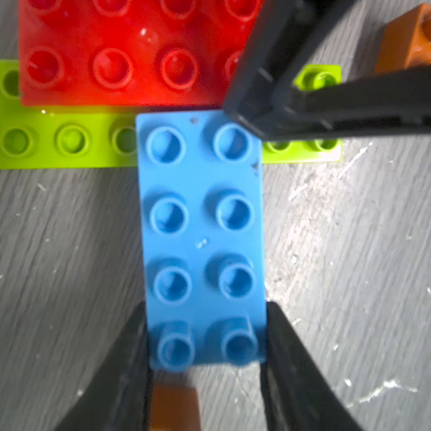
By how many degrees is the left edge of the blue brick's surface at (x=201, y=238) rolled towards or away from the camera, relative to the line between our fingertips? 3 deg towards the camera.
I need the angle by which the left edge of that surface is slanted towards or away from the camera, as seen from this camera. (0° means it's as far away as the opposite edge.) 3 deg towards the camera.
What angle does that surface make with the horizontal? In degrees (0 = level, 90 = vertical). 3 deg.
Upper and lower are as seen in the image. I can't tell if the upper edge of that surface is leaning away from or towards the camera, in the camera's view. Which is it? Towards the camera.
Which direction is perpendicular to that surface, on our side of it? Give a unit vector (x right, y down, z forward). [0.10, 0.19, -0.98]
